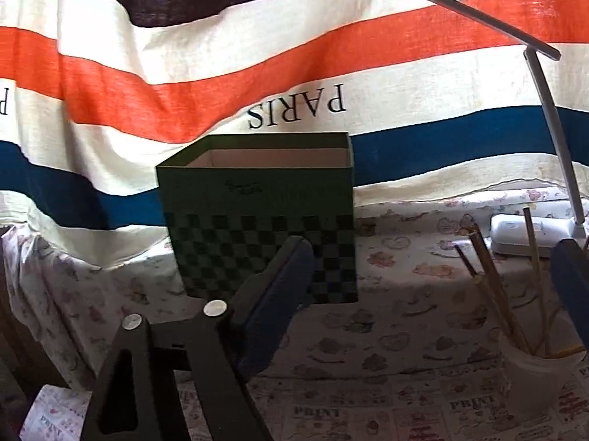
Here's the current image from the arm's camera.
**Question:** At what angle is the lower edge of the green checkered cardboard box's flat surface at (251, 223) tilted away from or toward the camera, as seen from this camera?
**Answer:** Away from the camera by 28°

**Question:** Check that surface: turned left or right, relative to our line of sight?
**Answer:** Left

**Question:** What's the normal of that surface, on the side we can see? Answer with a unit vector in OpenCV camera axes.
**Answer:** x=-0.12, y=0.44, z=-0.89

